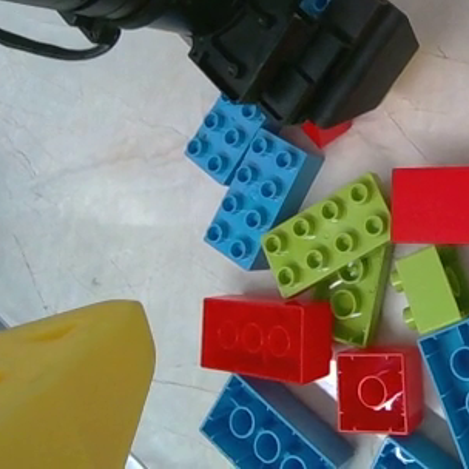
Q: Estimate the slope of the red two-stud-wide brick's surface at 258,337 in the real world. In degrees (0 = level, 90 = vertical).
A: 10°
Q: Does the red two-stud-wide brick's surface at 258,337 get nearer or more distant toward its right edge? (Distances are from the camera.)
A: nearer
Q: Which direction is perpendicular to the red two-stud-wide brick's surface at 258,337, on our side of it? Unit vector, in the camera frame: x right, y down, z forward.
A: (-0.70, 0.01, -0.72)
